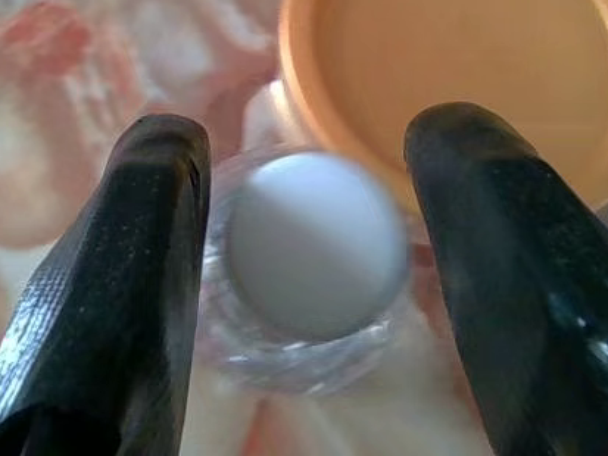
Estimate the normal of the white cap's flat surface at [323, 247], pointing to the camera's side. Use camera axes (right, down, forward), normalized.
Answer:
(-0.04, -0.36, -0.93)
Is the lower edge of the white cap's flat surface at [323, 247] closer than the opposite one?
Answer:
Yes.
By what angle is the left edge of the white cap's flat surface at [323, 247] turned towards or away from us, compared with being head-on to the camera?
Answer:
1 degree away.
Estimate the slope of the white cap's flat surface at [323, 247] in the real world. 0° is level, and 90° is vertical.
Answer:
15 degrees.
